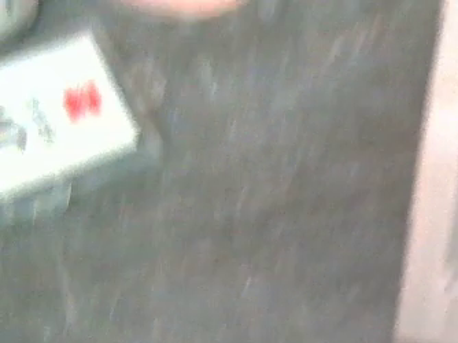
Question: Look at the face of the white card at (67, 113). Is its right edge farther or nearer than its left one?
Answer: nearer

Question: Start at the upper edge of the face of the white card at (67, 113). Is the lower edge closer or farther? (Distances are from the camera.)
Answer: closer

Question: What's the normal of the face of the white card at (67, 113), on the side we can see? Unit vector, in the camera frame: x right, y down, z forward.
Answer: x=-0.22, y=-0.44, z=-0.87

